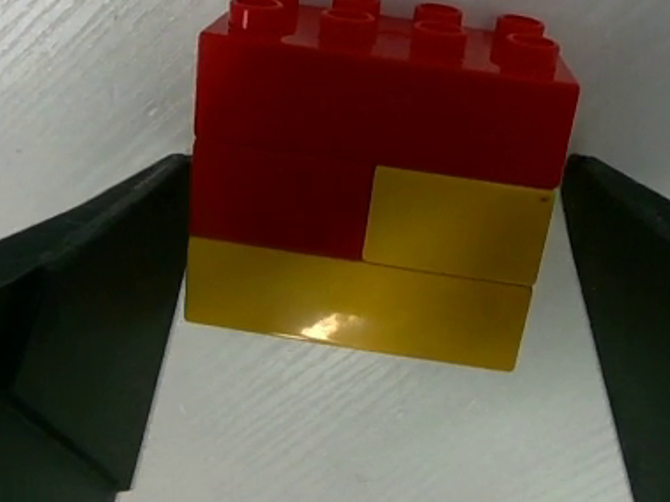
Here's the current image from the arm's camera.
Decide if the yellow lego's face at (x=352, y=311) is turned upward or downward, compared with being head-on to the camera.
downward
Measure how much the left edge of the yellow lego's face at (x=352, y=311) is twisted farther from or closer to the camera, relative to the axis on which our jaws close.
3° farther from the camera
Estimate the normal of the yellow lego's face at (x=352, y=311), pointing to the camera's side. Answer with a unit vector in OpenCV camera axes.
x=-0.12, y=0.52, z=-0.85
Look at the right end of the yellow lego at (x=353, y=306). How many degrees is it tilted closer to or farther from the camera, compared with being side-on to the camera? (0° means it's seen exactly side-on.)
0°
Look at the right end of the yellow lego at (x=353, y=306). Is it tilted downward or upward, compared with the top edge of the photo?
downward
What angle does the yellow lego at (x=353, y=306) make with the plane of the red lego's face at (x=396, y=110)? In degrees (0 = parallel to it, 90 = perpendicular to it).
1°
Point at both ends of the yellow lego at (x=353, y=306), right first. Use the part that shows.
(x=527, y=333) and (x=181, y=278)
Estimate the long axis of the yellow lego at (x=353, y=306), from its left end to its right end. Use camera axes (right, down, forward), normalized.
x=0.99, y=0.16, z=-0.04
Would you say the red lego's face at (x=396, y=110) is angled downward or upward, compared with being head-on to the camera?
downward
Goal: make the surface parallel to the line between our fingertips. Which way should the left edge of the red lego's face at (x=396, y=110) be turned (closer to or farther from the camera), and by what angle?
turn it 3° closer to the camera
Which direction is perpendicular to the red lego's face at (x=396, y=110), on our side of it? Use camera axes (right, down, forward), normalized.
x=-0.13, y=0.49, z=-0.86
